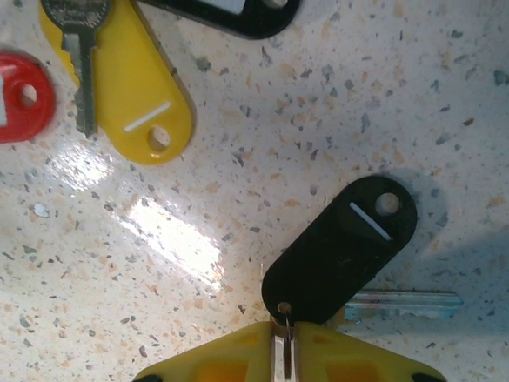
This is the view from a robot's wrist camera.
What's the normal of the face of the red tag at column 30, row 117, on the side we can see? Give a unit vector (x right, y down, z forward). (-0.05, 0.12, -0.99)
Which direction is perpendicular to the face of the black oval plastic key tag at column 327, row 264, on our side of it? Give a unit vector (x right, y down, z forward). (-0.20, 0.16, -0.97)
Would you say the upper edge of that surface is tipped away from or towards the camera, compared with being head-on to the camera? Towards.
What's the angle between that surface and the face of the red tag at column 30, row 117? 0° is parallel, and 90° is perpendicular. 9°.
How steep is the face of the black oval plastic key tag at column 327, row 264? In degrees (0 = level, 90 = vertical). 3°.
